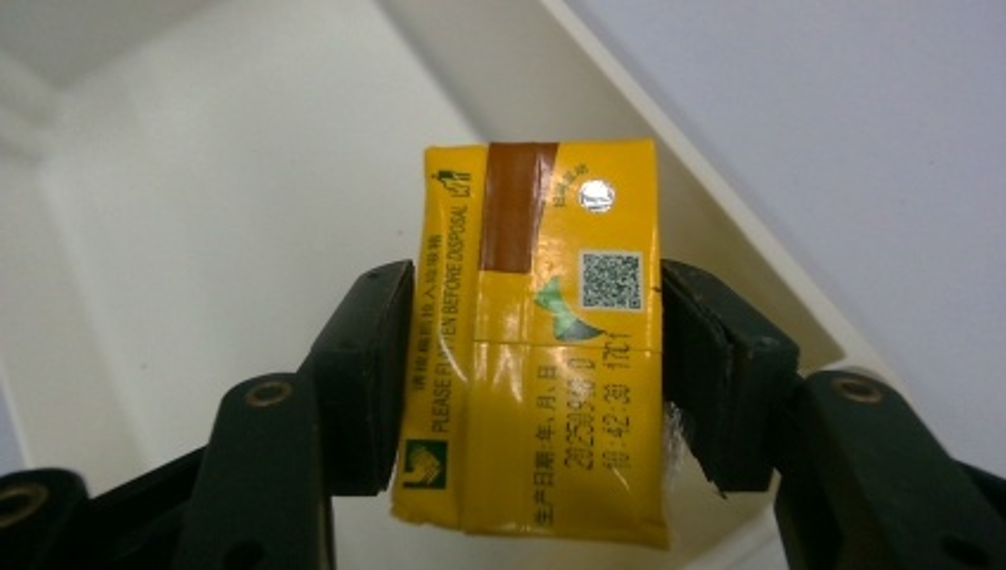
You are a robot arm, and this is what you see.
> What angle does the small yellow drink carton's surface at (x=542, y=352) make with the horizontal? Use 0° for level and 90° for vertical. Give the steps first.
Normal (right, down, forward): x=-0.11, y=-0.27, z=-0.96
Up: x=-0.07, y=-0.28, z=-0.96
Result: 2 degrees
